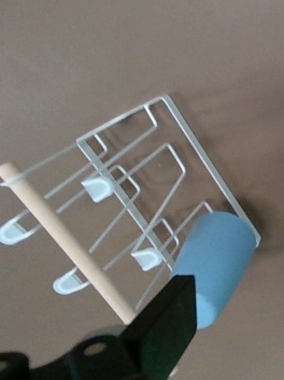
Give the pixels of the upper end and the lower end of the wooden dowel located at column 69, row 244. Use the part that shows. column 2, row 164 and column 132, row 320
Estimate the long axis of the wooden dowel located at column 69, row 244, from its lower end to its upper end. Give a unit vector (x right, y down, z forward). x=-0.54, y=-0.81, z=-0.22
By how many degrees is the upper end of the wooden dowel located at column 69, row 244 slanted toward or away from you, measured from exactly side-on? Toward me by 14°.
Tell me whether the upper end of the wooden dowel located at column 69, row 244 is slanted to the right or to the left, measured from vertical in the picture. To the left.
